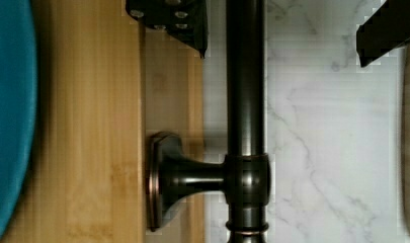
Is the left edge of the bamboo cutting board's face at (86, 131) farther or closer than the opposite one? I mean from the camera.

Farther.

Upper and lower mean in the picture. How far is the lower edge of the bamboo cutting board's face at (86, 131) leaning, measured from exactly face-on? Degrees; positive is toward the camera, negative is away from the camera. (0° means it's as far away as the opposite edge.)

-5

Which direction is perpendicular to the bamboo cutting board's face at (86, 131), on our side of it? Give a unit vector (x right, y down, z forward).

[-0.21, 0.05, -0.98]

